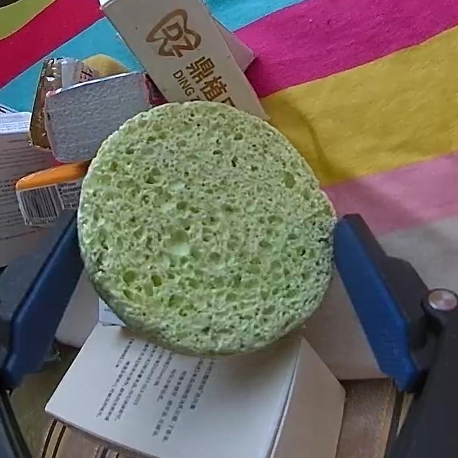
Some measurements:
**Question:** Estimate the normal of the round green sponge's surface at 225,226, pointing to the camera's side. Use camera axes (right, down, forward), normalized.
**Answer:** [0.28, -0.26, -0.92]

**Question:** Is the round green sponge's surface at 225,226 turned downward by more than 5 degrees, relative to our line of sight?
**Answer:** no

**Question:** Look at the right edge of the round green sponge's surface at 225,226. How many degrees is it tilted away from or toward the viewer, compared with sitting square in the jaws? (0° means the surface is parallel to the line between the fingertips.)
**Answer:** away by 14 degrees

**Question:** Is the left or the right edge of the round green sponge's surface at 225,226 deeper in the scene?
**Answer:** right

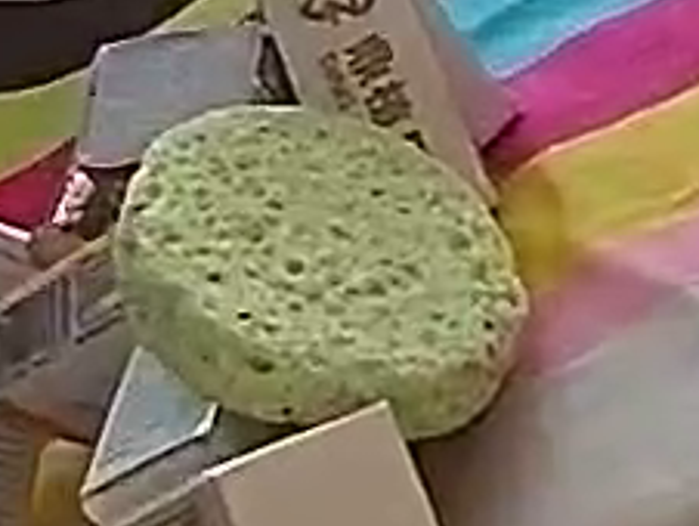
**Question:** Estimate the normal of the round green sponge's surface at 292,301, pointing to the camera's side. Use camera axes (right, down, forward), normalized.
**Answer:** [0.28, -0.78, -0.57]

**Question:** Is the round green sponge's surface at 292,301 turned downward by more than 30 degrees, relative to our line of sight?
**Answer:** no

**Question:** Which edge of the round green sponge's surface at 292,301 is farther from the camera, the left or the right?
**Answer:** right

